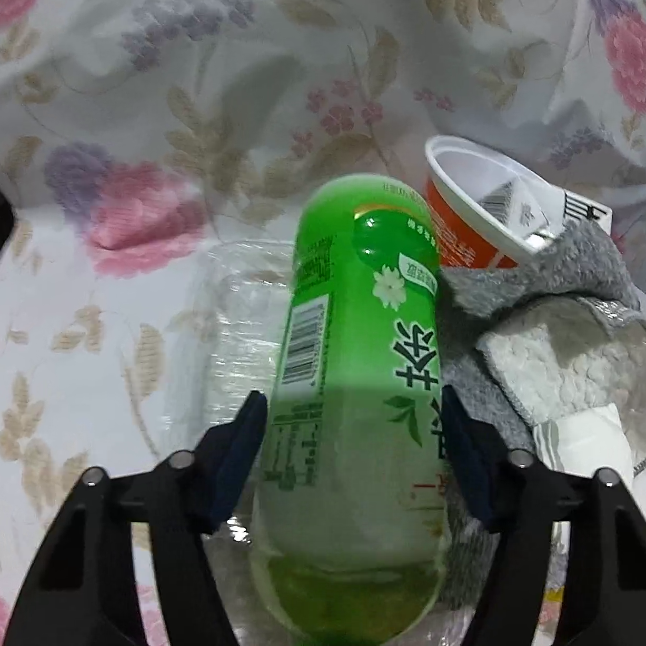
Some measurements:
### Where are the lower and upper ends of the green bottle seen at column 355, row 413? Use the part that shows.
column 338, row 645 and column 368, row 174

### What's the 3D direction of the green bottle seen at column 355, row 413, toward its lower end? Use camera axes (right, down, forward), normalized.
(-0.11, 0.88, -0.47)

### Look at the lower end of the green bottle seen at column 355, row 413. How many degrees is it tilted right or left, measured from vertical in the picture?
4° left

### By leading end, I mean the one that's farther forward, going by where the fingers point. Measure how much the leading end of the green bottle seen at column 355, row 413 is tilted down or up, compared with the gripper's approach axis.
45° up

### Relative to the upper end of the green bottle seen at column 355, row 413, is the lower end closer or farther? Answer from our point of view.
closer

